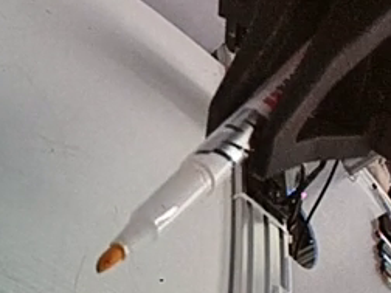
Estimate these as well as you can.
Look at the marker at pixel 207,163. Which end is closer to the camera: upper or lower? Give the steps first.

Ends: lower 97,271; upper 310,48
Axis, upper to lower (right, down, forward): [-0.56, 0.53, -0.64]
Result: Lower

